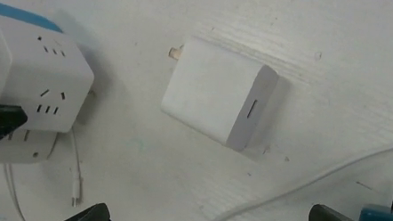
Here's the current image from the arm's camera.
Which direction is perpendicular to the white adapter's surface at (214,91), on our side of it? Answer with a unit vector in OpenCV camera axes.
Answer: [-0.50, -0.15, -0.85]
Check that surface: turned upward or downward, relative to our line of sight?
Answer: Upward
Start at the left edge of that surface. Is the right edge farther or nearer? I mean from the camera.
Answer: Nearer
